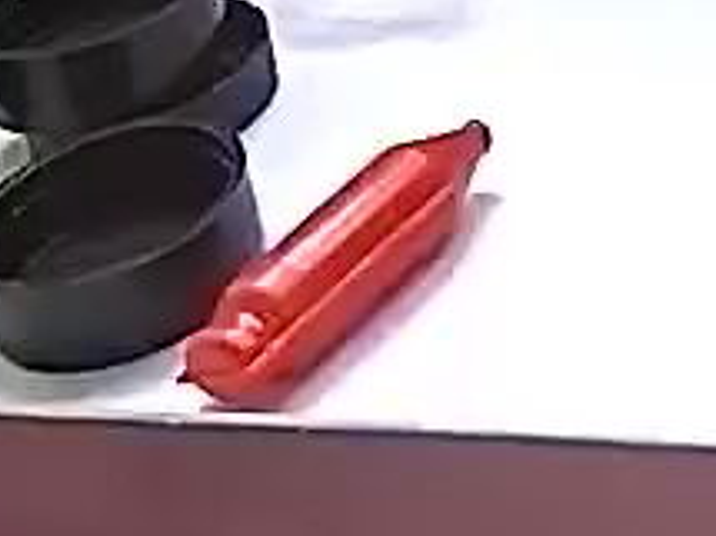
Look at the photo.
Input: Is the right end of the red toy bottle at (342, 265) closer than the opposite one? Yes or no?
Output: No
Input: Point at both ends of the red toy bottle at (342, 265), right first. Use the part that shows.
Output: (490, 132) and (198, 400)
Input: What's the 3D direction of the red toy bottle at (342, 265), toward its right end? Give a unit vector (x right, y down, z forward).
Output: (0.63, -0.56, 0.53)
